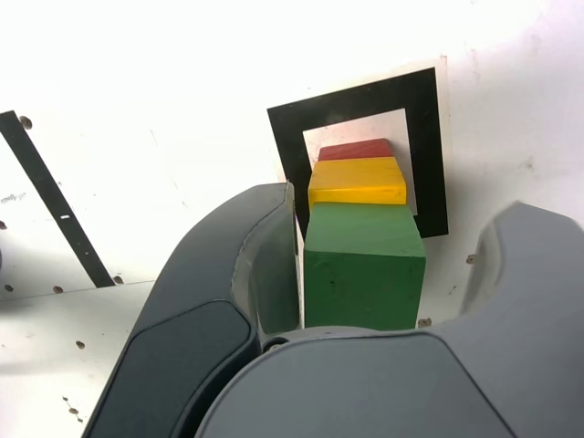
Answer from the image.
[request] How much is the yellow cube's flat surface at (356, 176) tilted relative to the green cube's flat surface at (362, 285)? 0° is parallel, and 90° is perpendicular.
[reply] 84°.
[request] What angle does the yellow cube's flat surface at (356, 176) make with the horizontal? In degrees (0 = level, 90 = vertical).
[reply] 89°.
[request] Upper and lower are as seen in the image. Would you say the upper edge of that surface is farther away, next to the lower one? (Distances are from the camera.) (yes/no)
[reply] Yes.
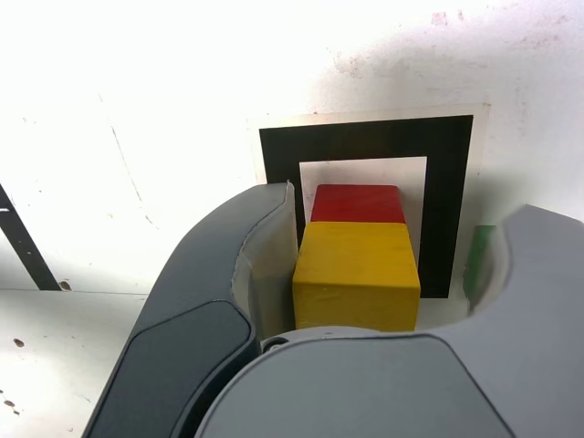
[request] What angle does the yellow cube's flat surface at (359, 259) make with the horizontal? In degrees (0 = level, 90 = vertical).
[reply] 88°.
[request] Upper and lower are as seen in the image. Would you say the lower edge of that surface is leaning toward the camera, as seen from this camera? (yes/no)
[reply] Yes.
